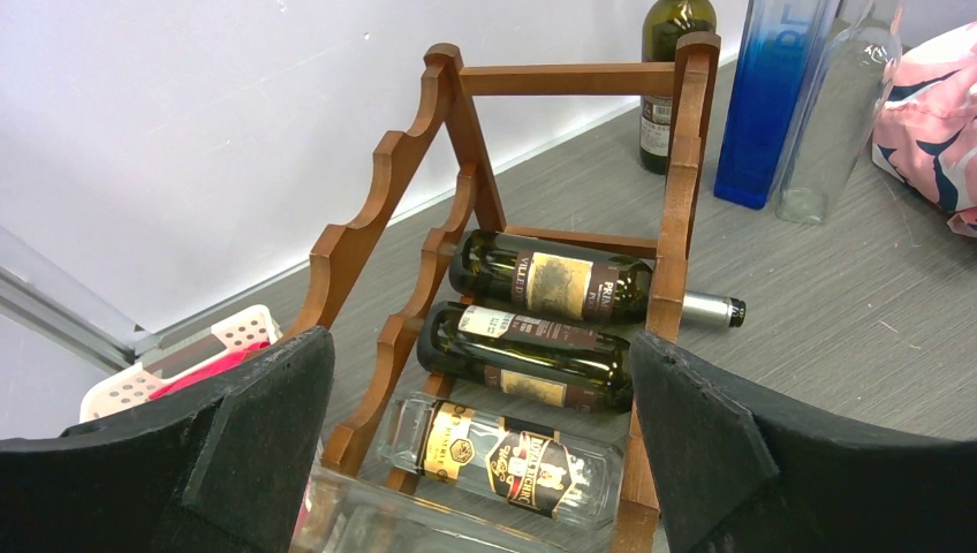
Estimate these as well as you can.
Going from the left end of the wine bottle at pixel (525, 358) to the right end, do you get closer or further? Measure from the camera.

Closer.

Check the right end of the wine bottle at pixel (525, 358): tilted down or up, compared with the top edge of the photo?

Down.

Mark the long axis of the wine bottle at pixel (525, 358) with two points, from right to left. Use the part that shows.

(635, 388) and (420, 329)

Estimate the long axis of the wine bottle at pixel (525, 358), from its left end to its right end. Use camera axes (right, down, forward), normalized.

x=0.94, y=0.23, z=-0.25

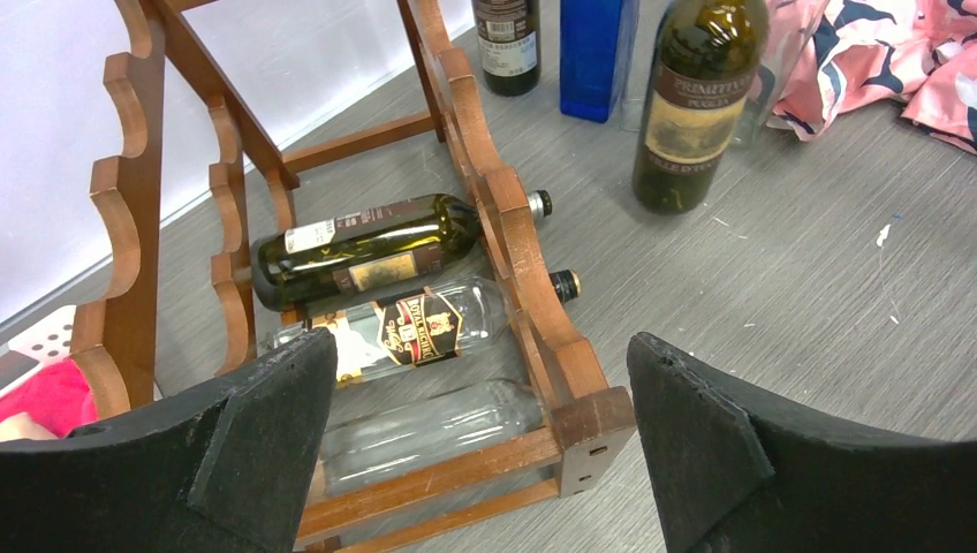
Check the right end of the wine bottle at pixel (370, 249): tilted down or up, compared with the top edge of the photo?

Up.

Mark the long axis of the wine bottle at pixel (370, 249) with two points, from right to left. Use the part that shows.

(479, 218) and (251, 282)

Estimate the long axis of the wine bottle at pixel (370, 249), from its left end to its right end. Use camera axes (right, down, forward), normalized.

x=0.94, y=-0.29, z=0.16

